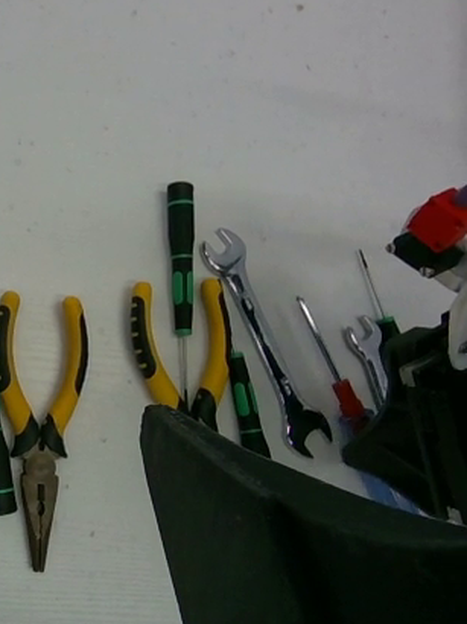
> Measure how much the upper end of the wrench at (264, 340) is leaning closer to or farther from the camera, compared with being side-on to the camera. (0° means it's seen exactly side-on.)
Closer to the camera by 4 degrees.
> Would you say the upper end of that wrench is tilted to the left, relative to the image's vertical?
Yes.
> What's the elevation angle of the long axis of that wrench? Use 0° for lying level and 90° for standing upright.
0 degrees.
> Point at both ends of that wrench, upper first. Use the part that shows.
(215, 231) and (315, 456)
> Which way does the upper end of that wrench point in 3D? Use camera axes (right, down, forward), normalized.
(-0.39, -0.92, 0.00)
